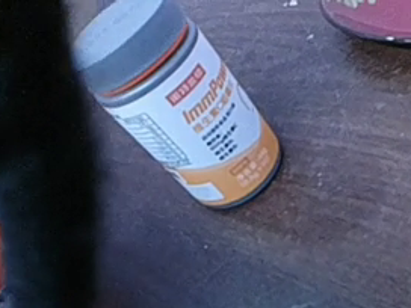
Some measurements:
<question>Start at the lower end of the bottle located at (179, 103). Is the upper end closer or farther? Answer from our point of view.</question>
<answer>closer</answer>
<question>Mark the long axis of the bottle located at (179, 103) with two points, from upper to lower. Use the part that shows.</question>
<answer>(101, 12) and (255, 195)</answer>
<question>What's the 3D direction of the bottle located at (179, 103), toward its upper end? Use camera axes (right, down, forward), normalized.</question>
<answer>(-0.54, -0.63, -0.57)</answer>
